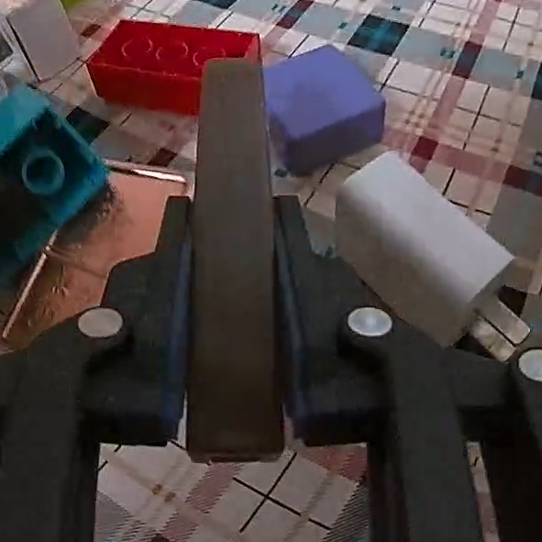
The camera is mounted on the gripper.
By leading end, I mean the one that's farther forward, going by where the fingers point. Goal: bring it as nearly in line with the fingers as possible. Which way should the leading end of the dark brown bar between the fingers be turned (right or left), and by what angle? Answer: 0 deg.
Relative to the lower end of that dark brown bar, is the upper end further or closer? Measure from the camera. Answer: Further.
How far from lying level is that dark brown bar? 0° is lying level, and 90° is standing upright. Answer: 0 deg.
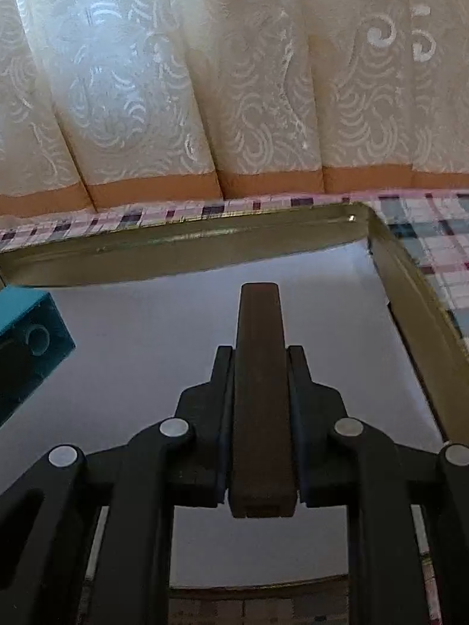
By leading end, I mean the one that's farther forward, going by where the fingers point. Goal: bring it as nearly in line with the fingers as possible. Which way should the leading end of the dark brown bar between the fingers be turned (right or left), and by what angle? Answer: 0 deg.
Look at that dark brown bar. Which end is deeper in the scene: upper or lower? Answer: The upper end.
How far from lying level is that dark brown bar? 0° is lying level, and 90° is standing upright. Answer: 8 deg.
